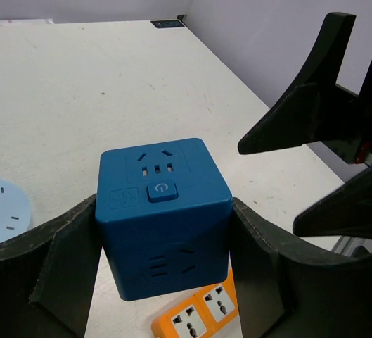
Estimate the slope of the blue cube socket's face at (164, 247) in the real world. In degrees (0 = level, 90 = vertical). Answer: 66°
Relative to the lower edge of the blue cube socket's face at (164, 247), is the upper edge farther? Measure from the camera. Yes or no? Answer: No
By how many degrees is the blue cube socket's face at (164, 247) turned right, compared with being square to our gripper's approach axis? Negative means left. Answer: 11
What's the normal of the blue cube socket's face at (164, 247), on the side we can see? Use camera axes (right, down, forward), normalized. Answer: x=0.19, y=0.51, z=-0.84
